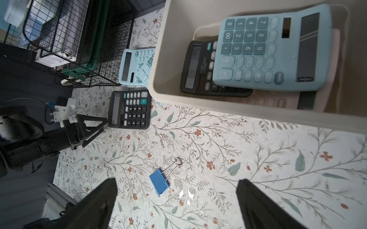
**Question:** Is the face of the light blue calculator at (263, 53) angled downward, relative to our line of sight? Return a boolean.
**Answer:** false

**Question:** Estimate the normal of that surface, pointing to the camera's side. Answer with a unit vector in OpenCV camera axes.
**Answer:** (-0.24, -0.12, -0.96)

